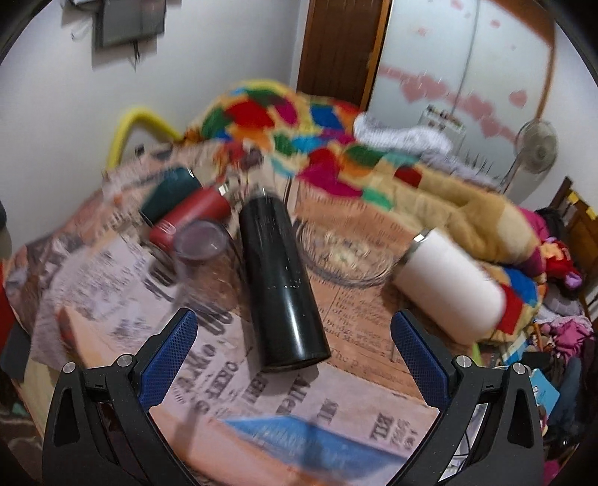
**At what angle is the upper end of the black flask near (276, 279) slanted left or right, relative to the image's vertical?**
12 deg left

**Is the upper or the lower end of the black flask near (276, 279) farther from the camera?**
the upper end

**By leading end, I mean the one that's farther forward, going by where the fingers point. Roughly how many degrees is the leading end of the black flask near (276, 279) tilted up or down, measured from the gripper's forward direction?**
39 deg up

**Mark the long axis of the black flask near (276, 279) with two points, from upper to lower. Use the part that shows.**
(259, 189) and (296, 369)

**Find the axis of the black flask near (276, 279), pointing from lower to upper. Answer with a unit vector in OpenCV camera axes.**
x=-0.23, y=-0.78, z=0.58

